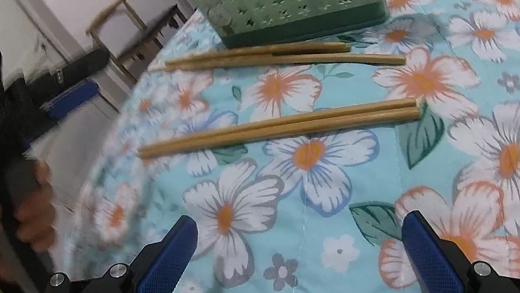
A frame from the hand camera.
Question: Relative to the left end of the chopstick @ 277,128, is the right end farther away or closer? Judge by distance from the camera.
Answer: closer

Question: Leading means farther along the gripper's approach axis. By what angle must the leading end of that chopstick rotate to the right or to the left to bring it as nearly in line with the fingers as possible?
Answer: turn it 72 deg to the right

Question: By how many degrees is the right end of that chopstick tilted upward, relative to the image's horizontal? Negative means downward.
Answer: 9

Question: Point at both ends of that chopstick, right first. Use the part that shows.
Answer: 418,108 and 138,153

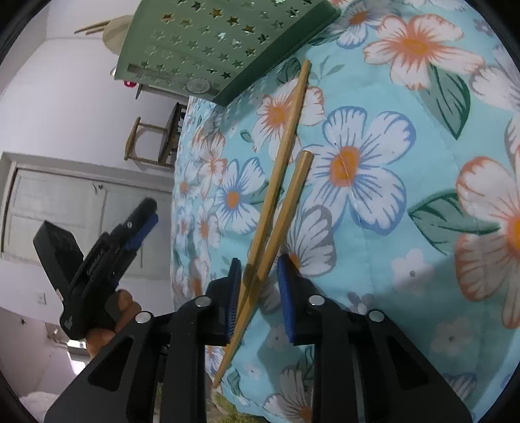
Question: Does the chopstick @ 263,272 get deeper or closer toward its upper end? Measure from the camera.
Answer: closer

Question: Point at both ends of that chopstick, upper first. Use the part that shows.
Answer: 307,151 and 213,387

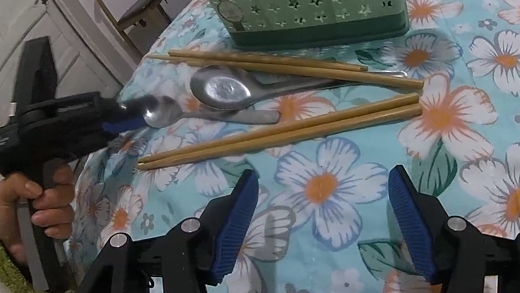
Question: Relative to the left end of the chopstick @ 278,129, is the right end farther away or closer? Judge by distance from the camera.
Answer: closer

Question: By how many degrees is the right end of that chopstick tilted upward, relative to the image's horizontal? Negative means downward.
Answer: 13

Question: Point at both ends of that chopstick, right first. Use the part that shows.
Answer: 419,96 and 137,160

